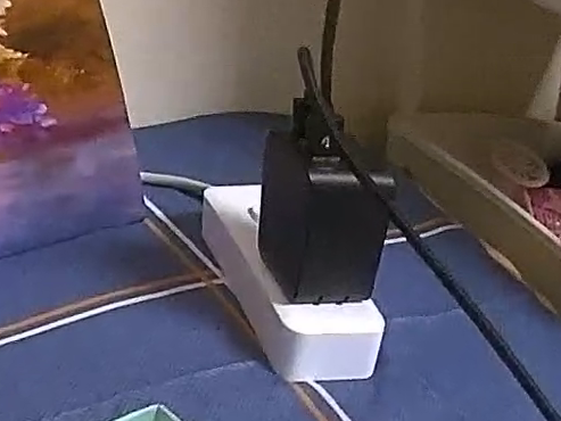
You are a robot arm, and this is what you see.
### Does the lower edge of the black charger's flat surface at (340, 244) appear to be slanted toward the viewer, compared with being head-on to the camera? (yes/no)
no

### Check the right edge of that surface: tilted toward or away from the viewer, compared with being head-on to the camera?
away

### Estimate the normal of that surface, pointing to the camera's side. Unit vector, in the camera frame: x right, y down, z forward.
[0.30, 0.56, -0.77]

